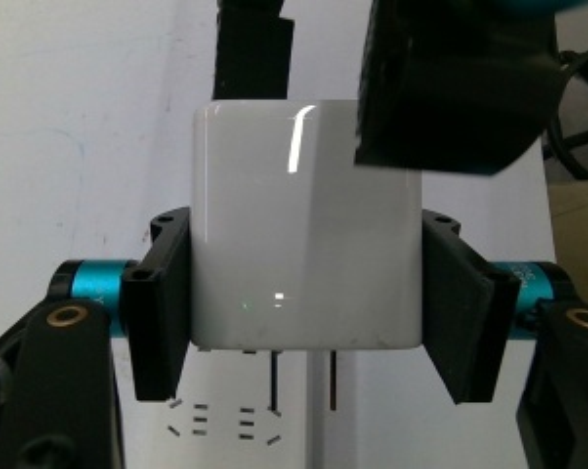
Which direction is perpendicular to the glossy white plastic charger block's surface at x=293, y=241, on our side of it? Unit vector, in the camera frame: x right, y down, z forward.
(0.03, 0.01, -1.00)

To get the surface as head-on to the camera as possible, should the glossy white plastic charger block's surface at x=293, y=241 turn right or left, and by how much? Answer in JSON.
{"turn": "left", "degrees": 2}

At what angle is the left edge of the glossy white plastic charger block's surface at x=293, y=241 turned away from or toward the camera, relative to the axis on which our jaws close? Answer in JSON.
{"direction": "away", "degrees": 3}

